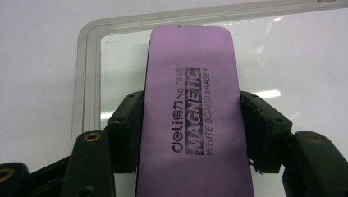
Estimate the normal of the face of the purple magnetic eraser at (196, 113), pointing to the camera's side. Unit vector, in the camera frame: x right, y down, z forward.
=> (0.03, -0.33, -0.94)
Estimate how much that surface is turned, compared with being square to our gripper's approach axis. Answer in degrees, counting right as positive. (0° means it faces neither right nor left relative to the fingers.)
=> 2
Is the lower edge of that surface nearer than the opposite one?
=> yes
